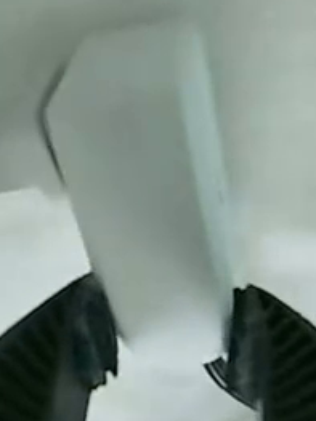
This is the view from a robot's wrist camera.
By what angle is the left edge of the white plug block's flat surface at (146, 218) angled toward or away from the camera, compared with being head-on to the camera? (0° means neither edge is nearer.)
Away by 6°

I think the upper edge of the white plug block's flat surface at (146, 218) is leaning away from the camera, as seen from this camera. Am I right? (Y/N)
N

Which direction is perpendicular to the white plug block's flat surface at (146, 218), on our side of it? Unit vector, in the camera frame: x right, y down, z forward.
x=-0.08, y=0.52, z=-0.85

